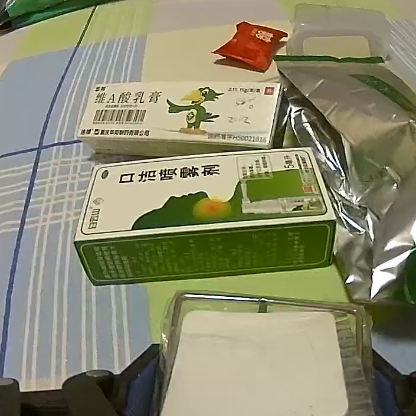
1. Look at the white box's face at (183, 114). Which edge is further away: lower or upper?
Upper
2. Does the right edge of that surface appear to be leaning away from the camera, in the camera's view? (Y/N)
N
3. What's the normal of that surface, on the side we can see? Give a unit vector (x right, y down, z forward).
[-0.32, -0.28, -0.90]
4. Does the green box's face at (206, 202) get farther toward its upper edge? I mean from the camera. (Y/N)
Y
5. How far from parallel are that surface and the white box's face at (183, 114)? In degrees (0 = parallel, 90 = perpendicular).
32°
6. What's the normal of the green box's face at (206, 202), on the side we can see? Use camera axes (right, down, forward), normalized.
[-0.08, -0.73, -0.68]
